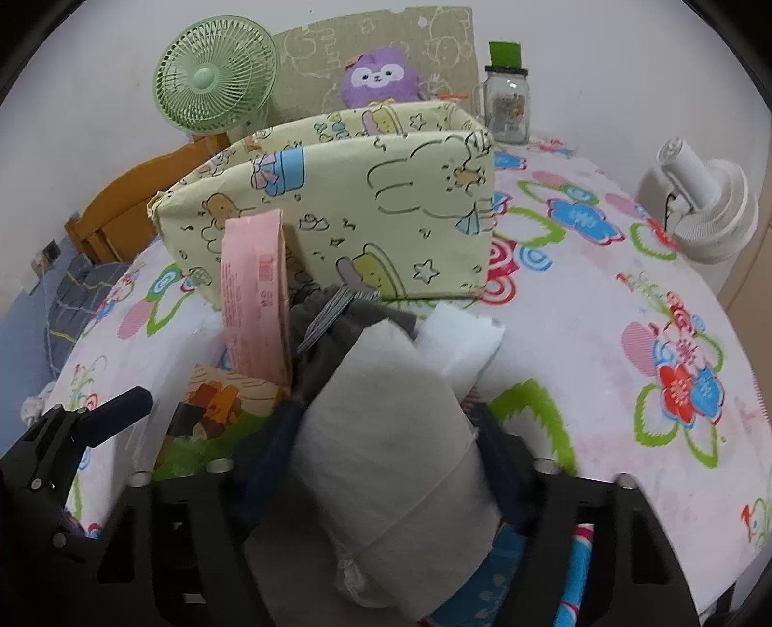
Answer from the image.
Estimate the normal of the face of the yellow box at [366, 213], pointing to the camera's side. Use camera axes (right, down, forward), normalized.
(-0.06, 0.73, -0.68)
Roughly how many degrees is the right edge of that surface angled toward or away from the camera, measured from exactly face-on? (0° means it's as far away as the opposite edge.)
toward the camera by 7 deg
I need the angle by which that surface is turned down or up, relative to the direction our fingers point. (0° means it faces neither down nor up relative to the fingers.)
down by 36 deg
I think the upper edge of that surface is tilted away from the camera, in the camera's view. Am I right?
no
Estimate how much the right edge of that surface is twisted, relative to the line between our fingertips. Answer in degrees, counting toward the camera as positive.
4
